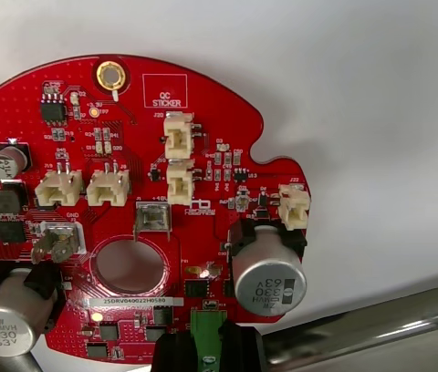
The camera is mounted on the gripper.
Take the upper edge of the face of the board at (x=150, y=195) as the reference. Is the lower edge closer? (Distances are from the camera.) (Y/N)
N

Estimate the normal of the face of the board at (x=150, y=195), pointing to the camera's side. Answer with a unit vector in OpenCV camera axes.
[0.06, 0.41, -0.91]

